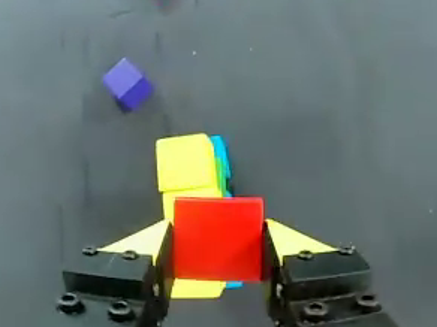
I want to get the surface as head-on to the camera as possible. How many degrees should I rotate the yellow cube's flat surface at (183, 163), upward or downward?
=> Turn it 10 degrees downward
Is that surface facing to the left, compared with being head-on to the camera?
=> Yes
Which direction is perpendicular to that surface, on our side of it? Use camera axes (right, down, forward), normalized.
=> x=-0.11, y=-0.17, z=-0.98
